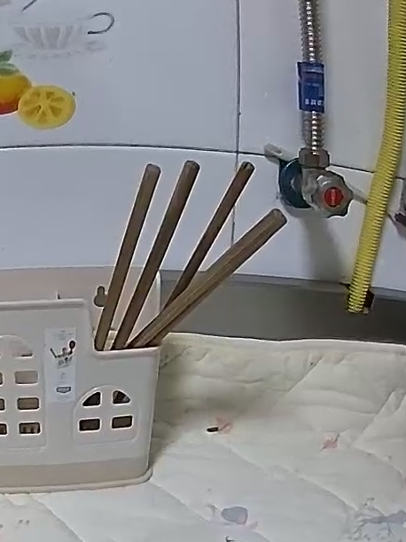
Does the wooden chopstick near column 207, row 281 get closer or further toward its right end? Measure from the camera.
Closer

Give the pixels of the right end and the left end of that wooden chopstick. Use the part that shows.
column 283, row 213 and column 132, row 350

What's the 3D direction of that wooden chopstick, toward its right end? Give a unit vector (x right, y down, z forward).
x=0.63, y=-0.60, z=-0.50

